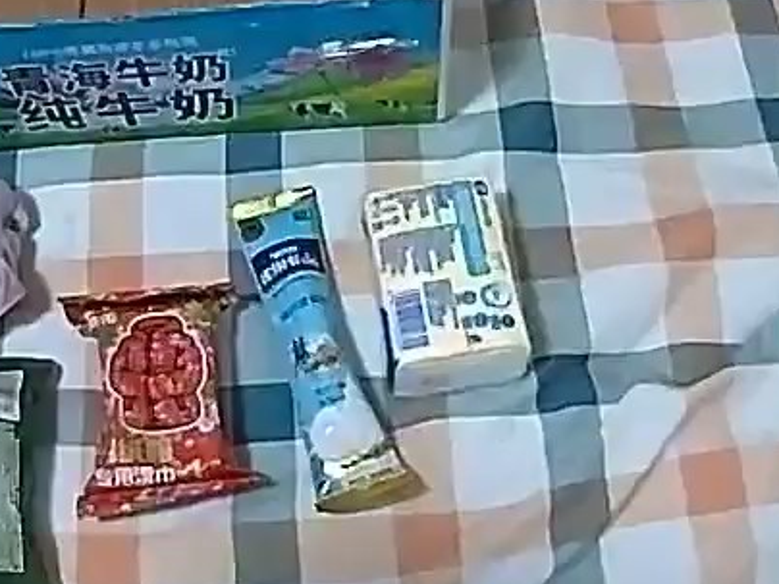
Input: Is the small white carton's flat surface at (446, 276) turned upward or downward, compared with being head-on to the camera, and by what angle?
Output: up by 25 degrees
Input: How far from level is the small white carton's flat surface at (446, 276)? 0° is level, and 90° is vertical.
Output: 5 degrees
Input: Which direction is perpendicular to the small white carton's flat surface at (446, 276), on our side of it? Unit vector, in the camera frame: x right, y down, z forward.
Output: (-0.06, -0.41, -0.91)
